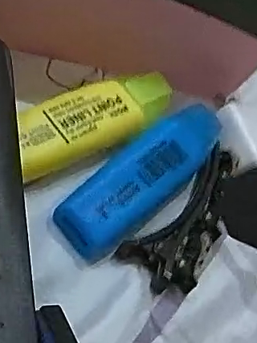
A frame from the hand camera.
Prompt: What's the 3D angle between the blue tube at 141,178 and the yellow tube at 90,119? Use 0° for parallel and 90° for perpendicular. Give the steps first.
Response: Ends: right 212,112; left 68,241
Axis, left to right (right, down, forward): (0.54, -0.45, 0.71)
Other ends: right 169,85; left 11,153
Other axis, left to right: (0.60, -0.34, 0.72)
Result: 7°.

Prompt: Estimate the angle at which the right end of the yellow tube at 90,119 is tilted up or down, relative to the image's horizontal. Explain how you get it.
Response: Ends: right 169,85; left 11,153
Result: Up by 23°.

